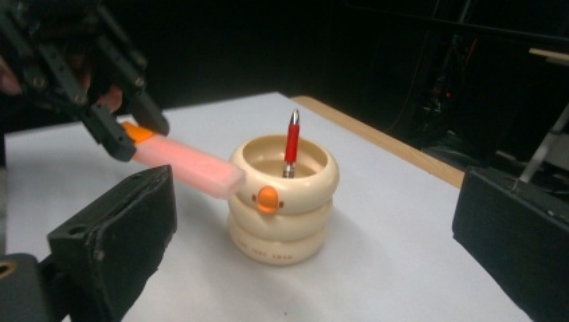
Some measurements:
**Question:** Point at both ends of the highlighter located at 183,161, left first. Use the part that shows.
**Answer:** 118,130 and 240,189

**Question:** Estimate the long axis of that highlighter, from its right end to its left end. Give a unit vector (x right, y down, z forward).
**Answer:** [-0.86, -0.35, 0.37]

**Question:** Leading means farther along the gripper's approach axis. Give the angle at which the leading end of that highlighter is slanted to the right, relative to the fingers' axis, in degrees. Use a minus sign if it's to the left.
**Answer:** -62

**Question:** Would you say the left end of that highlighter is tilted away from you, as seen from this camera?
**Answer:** yes

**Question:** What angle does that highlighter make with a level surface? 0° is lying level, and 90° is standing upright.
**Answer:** 1 deg

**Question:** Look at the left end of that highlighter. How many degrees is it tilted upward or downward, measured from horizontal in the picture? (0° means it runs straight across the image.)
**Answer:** 26 deg upward

